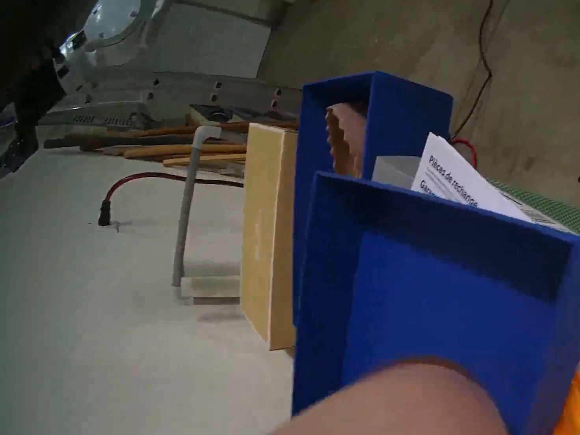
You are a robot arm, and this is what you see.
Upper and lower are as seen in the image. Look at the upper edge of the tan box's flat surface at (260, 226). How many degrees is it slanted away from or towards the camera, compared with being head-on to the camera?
away from the camera by 3°
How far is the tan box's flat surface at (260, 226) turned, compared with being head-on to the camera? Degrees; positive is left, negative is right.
73
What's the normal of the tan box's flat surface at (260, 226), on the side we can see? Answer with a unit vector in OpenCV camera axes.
x=-0.93, y=-0.04, z=-0.36
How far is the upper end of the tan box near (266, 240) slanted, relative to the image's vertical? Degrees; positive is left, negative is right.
-1
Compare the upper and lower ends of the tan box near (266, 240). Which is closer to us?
the upper end
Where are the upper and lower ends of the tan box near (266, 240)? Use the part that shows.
(272, 125) and (268, 349)
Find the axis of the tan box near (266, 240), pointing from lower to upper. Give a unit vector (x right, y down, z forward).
x=0.07, y=-0.99, z=-0.13
